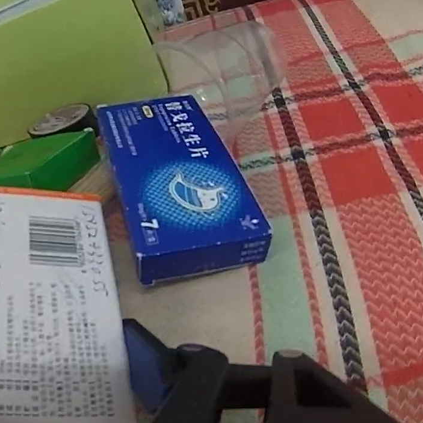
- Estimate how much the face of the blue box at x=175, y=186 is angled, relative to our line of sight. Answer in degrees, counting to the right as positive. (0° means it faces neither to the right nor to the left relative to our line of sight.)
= 1
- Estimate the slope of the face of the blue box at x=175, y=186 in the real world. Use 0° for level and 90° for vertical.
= 15 degrees
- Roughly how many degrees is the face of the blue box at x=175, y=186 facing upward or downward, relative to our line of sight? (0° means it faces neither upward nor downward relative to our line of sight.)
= 48 degrees upward
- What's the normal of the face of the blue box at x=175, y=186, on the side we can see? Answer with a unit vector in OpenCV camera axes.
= x=0.07, y=-0.71, z=-0.70
